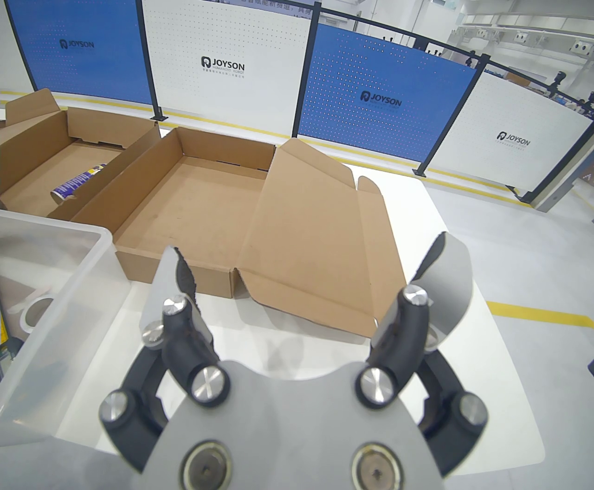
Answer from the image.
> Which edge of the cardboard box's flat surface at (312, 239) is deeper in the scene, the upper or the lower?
The upper edge
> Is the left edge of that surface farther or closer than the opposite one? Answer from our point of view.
Closer
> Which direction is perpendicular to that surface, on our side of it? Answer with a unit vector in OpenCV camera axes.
[0.46, -0.54, -0.70]
